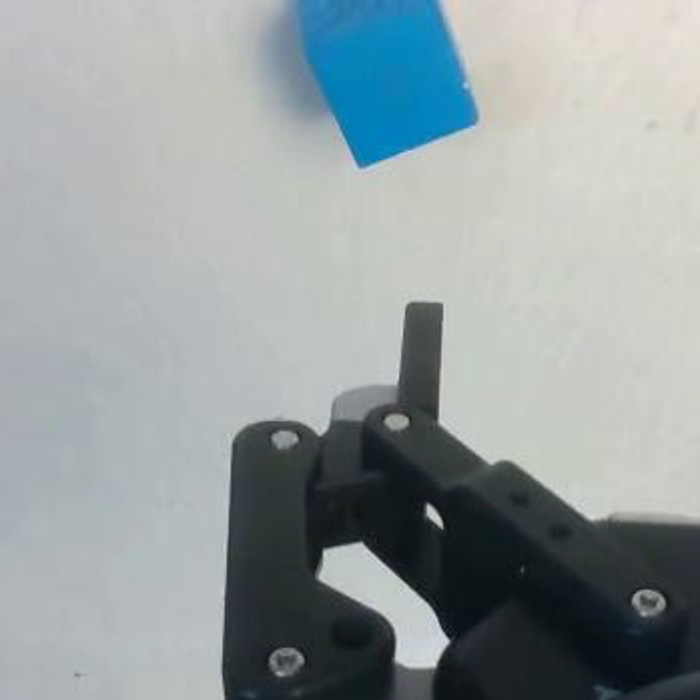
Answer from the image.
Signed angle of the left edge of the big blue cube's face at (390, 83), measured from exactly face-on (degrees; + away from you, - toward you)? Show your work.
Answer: Normal (right, down, forward): (0.01, 0.59, -0.81)
Result: -2
